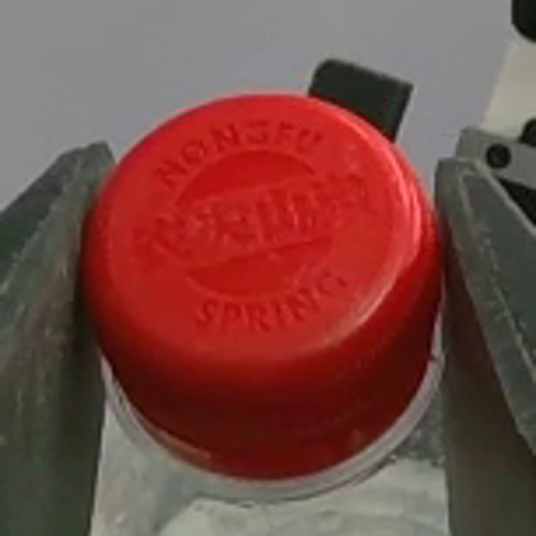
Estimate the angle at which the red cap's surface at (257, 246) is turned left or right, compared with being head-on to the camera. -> 6° left.
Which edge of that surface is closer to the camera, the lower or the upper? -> The lower edge.
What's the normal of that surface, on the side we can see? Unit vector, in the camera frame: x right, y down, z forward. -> [-0.09, -0.48, -0.87]
